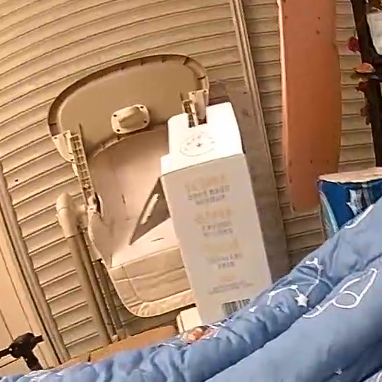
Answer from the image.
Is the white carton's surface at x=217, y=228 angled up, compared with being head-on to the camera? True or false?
false
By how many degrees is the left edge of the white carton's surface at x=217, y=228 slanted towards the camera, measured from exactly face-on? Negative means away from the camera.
-9
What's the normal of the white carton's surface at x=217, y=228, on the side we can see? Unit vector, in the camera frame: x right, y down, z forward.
x=-0.21, y=0.11, z=-0.97
